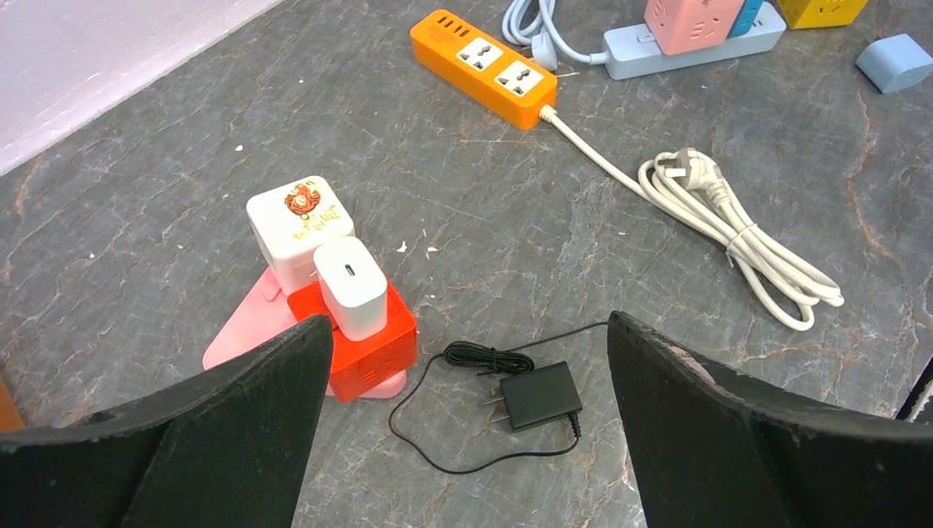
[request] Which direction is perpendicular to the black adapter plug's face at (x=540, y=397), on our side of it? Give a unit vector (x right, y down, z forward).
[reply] x=-0.06, y=-0.38, z=-0.92
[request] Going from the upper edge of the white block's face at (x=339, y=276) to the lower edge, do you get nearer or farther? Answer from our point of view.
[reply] Nearer
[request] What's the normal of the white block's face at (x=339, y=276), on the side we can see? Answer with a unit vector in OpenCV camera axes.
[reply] x=0.09, y=-0.54, z=-0.83
